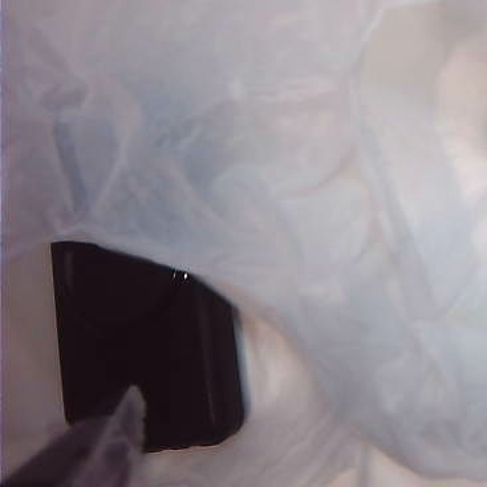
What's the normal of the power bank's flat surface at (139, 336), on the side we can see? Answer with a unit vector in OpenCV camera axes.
(-0.53, -0.02, -0.85)

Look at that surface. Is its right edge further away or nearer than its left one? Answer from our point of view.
Nearer.

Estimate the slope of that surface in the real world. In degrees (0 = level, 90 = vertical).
2 deg.

